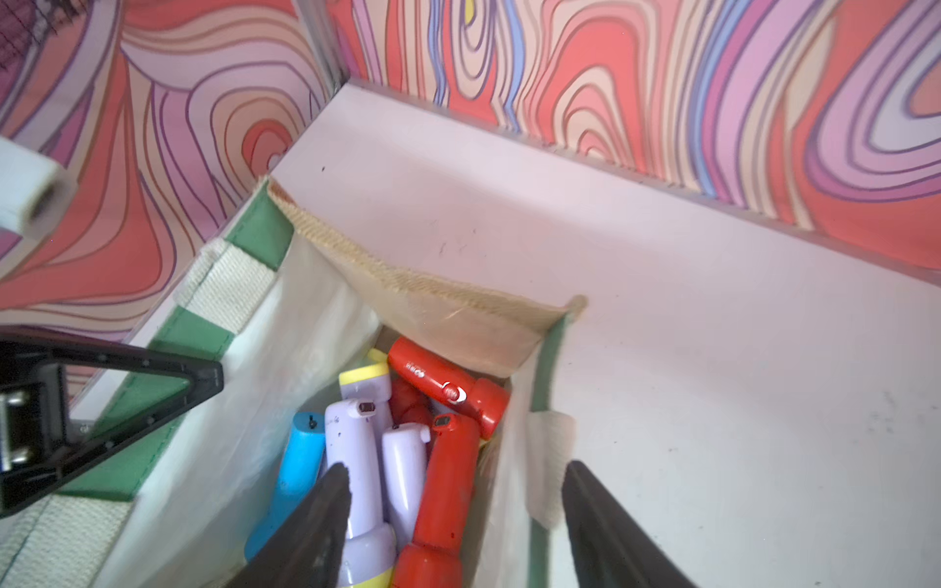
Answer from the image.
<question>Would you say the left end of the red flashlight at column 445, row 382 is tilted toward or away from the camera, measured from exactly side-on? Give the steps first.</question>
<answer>Ends: left column 389, row 350; right column 502, row 414
Axis, right to left (right, down, forward): x=-0.88, y=-0.37, z=0.31
Result: away</answer>
